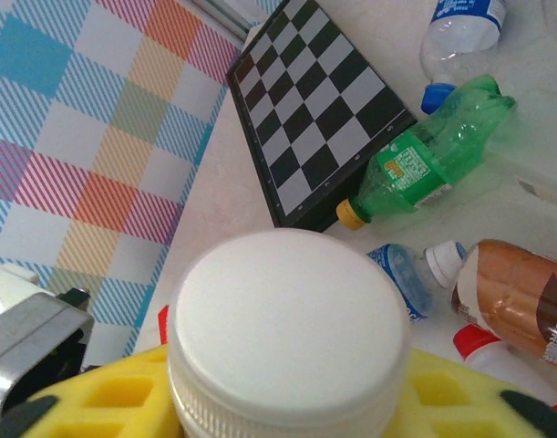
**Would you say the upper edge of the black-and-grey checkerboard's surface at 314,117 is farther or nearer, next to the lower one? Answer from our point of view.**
farther

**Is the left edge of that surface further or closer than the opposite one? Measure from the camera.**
further

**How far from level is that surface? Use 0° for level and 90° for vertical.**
0°

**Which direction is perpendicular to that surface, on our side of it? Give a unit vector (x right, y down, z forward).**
(-0.70, -0.29, -0.65)

